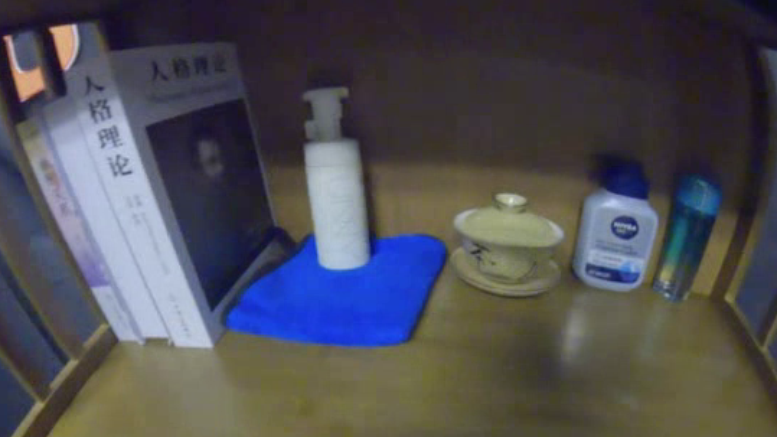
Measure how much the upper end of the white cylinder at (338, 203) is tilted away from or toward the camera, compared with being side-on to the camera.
toward by 13°

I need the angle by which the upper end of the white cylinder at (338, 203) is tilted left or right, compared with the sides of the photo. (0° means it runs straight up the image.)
left by 6°

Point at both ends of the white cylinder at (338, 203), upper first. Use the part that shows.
(331, 139) and (345, 269)

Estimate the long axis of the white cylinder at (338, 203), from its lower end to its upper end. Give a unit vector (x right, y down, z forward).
(-0.04, -0.97, -0.25)

